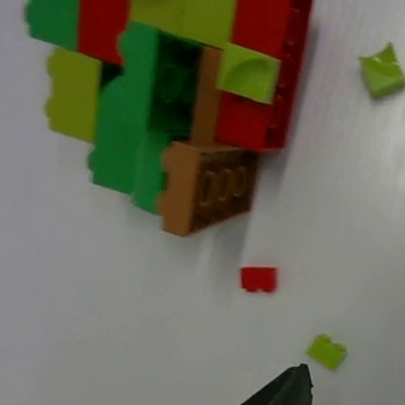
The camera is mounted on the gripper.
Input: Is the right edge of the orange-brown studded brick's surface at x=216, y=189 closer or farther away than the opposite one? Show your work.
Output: Normal (right, down, forward): [0.89, 0.22, -0.39]
Result: Farther away
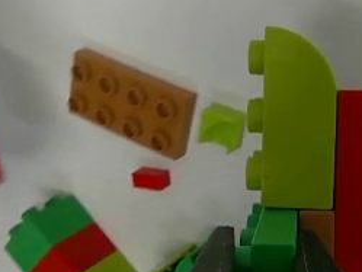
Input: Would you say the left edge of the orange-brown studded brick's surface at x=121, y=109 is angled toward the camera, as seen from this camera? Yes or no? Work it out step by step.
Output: Normal (right, down, forward): [-0.56, 0.24, -0.80]
Result: No
